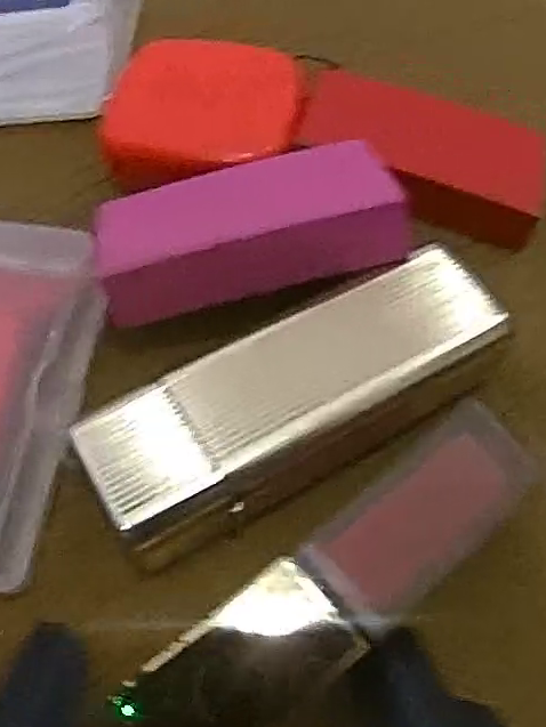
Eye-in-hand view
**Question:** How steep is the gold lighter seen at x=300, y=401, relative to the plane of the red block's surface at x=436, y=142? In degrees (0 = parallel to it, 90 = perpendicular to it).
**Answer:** 0 degrees

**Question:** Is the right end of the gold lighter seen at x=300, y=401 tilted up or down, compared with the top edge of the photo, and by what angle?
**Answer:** 29 degrees up

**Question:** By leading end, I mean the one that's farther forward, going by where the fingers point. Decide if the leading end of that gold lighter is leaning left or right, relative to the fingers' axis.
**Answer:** right

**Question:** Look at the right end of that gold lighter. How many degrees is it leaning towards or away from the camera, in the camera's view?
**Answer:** 18 degrees away

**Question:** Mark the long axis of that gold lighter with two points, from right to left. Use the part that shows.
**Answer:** x=496, y=293 and x=103, y=510

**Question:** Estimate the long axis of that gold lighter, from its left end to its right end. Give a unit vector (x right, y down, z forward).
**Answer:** x=0.85, y=-0.45, z=0.27

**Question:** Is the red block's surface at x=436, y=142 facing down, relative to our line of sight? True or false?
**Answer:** false

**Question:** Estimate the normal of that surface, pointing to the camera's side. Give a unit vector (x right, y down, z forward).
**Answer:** x=0.06, y=-0.44, z=-0.90

